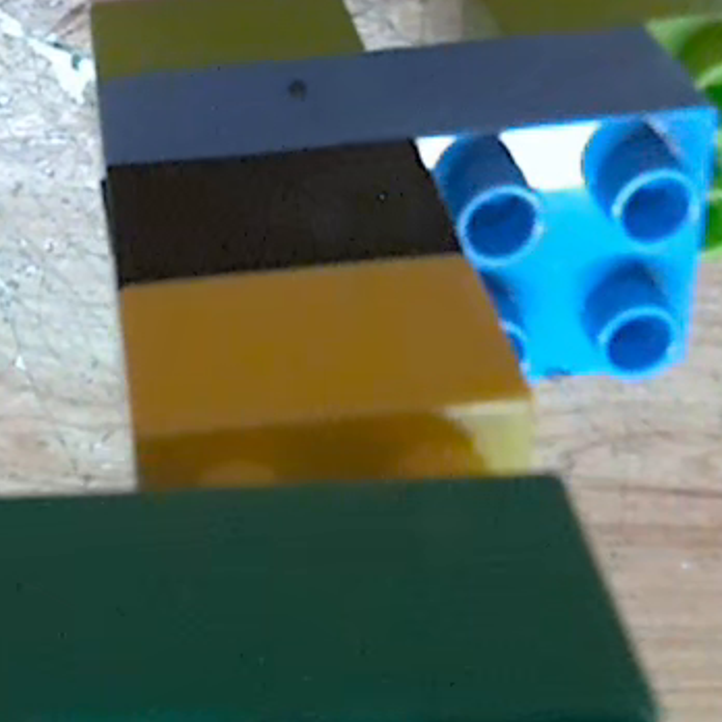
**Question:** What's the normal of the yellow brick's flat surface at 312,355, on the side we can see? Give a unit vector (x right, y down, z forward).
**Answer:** (0.05, -0.77, -0.64)

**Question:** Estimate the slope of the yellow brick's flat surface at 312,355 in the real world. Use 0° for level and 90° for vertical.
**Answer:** 88 degrees.

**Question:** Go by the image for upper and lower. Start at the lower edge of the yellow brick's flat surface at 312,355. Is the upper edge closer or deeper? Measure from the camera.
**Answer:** Deeper.

